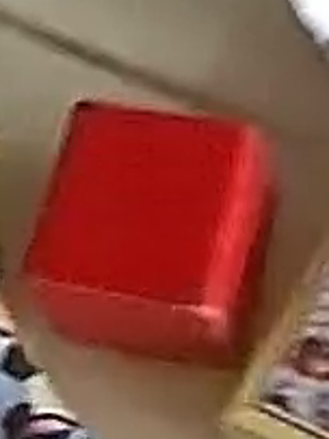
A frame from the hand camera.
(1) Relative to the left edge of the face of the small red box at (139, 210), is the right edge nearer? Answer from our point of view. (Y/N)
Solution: Y
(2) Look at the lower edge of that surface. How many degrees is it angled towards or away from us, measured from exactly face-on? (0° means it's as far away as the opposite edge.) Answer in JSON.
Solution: {"direction": "towards", "degrees": 20}
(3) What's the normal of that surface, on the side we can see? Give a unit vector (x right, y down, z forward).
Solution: (-0.13, -0.34, -0.93)
